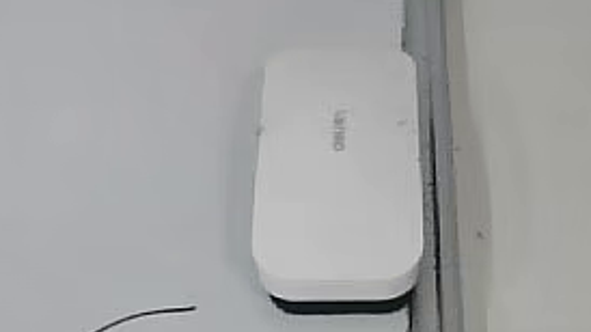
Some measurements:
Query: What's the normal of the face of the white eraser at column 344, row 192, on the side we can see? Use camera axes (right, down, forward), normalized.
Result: x=-0.05, y=-0.72, z=-0.69
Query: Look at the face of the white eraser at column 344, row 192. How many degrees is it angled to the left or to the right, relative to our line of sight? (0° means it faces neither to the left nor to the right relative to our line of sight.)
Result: to the left by 1°
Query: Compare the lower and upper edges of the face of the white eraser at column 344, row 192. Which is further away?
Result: the upper edge
